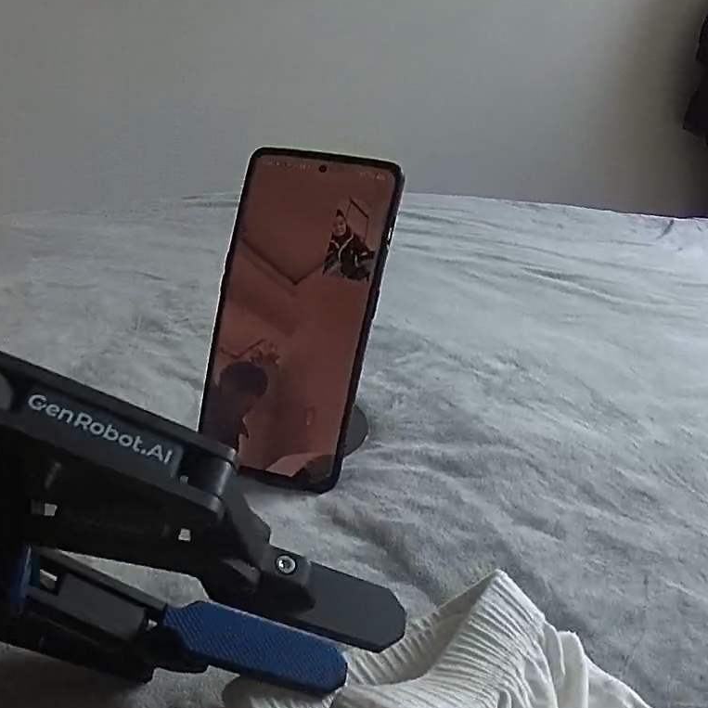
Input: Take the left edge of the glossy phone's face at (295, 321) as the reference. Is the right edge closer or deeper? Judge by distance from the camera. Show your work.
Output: Normal (right, down, forward): (-0.21, 0.03, -0.98)
Result: Closer
